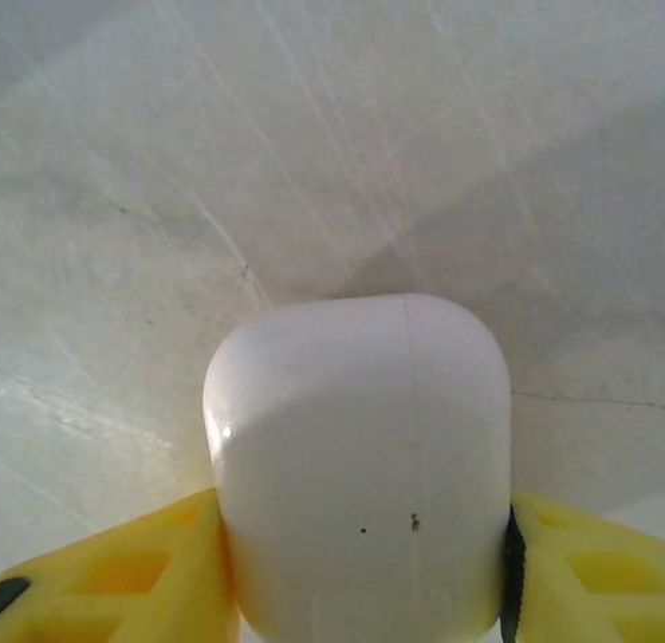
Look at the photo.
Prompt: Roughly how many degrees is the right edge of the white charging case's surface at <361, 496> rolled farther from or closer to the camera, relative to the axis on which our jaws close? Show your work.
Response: Normal (right, down, forward): x=-0.08, y=0.15, z=-0.99
Line between the fingertips: x=1.00, y=-0.01, z=-0.06
Result: Closer by 1 deg

